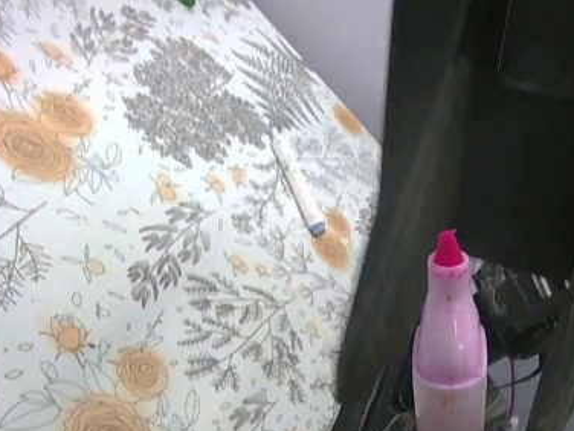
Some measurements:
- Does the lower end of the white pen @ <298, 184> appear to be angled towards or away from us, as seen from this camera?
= Towards us
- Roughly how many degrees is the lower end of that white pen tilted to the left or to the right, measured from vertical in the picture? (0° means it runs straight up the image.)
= To the right by 25 degrees
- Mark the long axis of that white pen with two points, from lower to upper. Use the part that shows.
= <321, 235> and <273, 130>
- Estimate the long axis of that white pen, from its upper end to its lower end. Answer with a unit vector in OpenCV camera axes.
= [0.33, 0.78, -0.53]
